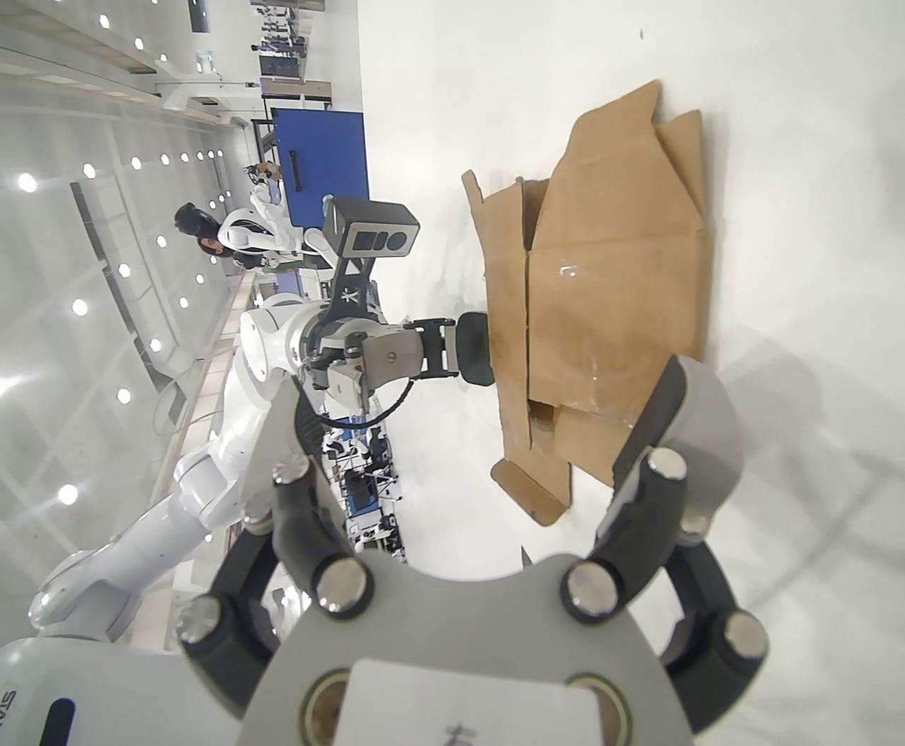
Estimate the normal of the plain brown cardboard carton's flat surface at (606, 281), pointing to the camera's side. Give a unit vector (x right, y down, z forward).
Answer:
x=-0.86, y=0.20, z=-0.46
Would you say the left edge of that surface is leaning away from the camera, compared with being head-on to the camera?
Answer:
Yes.
